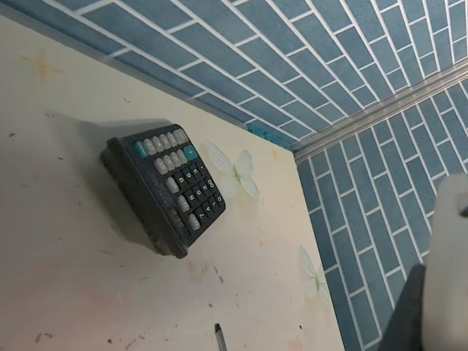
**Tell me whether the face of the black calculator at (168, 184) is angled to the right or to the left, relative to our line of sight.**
Right.

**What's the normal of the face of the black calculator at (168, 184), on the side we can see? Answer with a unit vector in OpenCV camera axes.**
(0.83, -0.42, -0.38)

